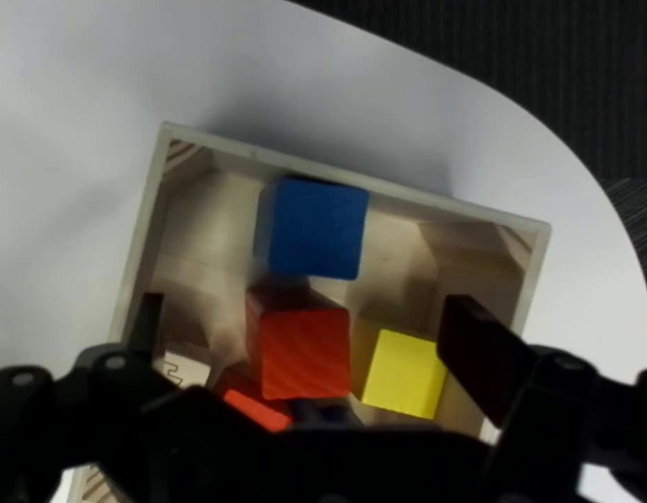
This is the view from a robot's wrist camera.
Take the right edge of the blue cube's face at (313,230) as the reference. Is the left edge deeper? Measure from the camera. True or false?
False.
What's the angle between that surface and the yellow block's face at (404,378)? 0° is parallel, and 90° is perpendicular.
5 deg.
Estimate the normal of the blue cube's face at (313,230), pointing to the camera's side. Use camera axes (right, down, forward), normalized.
(0.23, 0.06, -0.97)
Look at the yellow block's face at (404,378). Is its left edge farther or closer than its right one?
Closer.
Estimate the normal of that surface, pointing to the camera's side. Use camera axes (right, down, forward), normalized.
(0.28, -0.01, -0.96)
